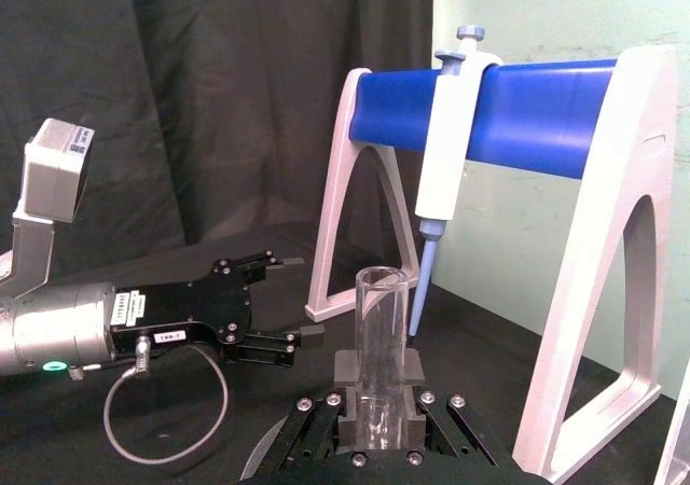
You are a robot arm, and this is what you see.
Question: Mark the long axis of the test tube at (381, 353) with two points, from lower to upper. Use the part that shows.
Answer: (381, 449) and (381, 266)

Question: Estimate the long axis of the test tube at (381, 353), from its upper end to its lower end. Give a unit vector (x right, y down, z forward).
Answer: x=0.02, y=0.96, z=0.27

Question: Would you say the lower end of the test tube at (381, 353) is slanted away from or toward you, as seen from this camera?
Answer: away

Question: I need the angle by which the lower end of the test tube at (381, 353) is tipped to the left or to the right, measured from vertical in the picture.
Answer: 0 deg

